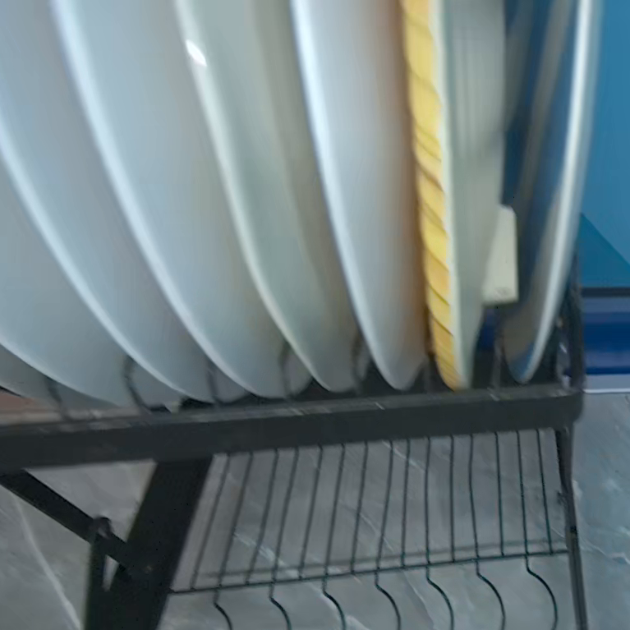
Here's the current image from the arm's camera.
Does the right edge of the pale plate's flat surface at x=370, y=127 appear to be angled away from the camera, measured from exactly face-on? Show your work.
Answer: Normal (right, down, forward): [0.49, 0.27, -0.83]
Result: yes
